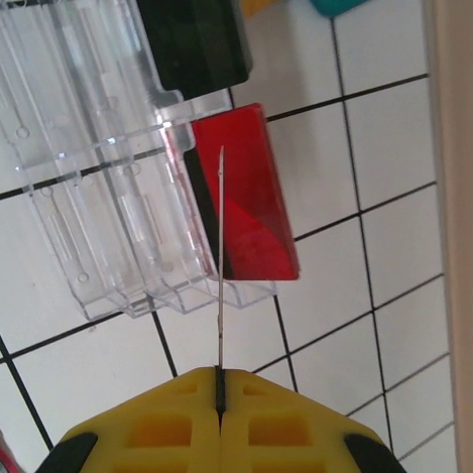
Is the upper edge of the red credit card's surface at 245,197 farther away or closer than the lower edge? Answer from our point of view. Closer
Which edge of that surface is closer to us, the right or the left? The right edge
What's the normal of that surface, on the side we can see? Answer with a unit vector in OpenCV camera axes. [-0.34, 0.38, -0.86]
